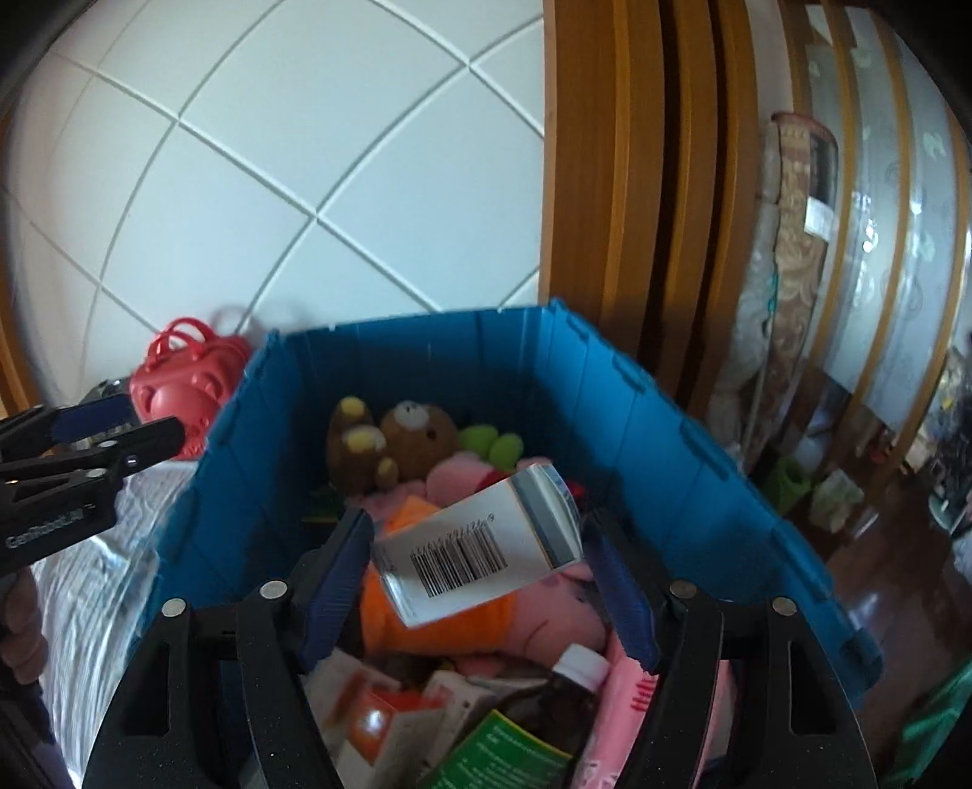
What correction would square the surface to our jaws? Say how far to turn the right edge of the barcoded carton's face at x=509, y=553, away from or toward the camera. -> Turn it 17 degrees away from the camera
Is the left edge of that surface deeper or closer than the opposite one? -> Deeper
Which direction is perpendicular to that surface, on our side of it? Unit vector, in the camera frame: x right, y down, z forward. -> (-0.28, -0.40, -0.87)
